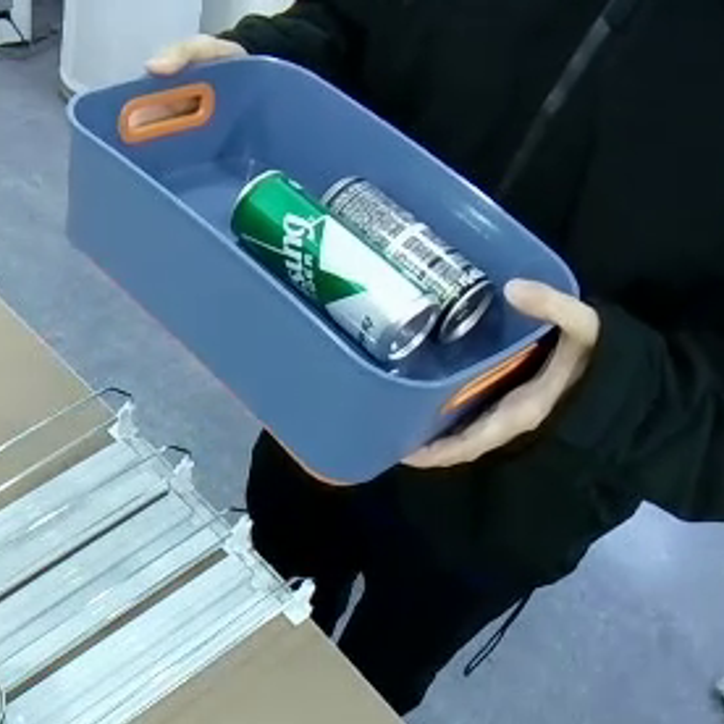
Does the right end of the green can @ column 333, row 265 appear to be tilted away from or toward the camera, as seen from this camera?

Toward the camera

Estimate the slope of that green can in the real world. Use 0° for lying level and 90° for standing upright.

2°

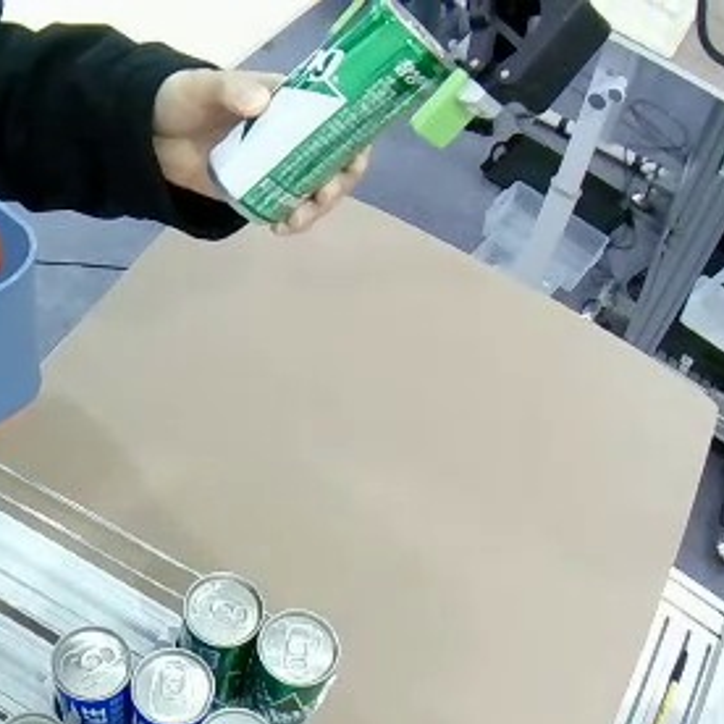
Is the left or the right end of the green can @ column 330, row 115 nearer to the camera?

The right end

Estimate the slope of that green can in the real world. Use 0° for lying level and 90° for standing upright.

50°

